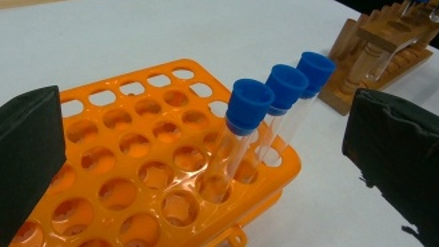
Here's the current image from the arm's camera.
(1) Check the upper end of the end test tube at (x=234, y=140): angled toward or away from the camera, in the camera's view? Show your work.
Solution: Ends: upper (x=260, y=83); lower (x=207, y=200)
Axis, lower to upper (right, down, forward): x=0.24, y=-0.64, z=-0.73
Result: Toward.
